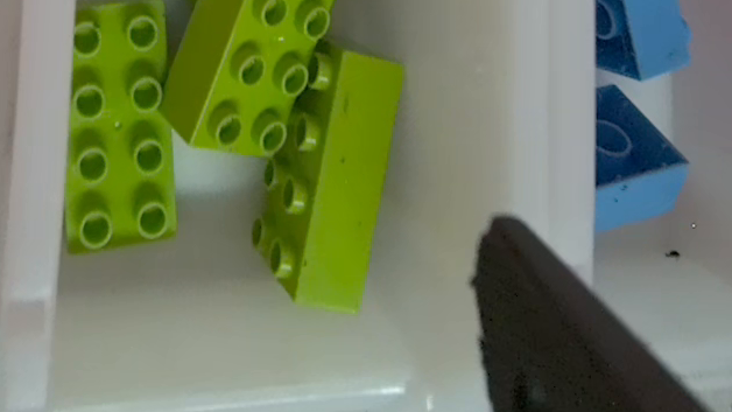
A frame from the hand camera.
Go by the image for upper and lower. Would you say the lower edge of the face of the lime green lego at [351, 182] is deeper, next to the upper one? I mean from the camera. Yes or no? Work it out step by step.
Normal (right, down, forward): x=0.41, y=0.31, z=-0.86
Result: yes
